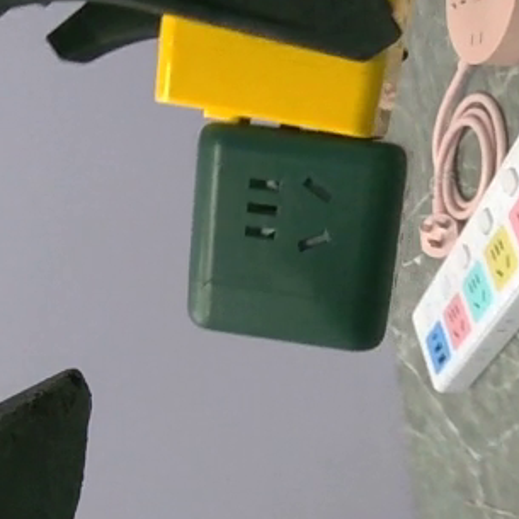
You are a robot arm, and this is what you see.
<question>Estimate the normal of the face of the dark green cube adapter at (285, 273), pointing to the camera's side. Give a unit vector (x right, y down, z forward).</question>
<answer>[-0.21, 0.13, -0.97]</answer>
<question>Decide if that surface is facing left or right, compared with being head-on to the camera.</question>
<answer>Left.</answer>
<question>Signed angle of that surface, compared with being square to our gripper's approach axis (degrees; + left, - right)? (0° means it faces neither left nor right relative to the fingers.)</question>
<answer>8</answer>
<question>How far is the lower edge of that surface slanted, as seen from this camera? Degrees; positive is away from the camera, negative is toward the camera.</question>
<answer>9</answer>
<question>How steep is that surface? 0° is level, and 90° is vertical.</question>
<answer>66 degrees.</answer>
